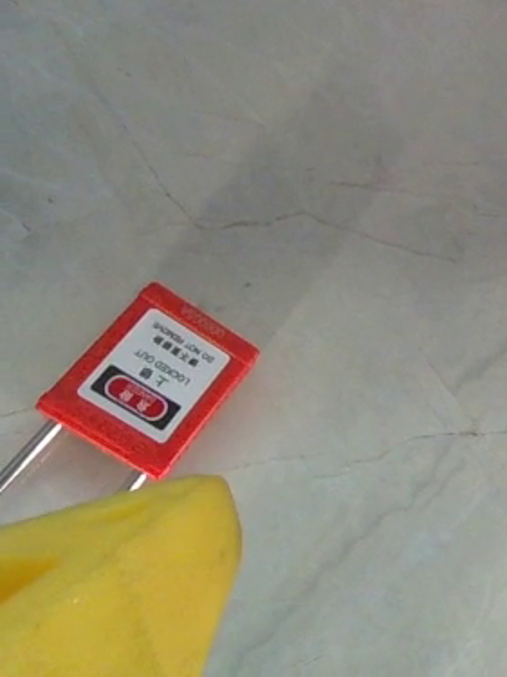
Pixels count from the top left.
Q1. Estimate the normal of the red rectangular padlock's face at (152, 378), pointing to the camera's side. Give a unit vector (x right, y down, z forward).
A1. x=0.11, y=-0.20, z=-0.97

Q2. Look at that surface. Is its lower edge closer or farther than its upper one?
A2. Closer.

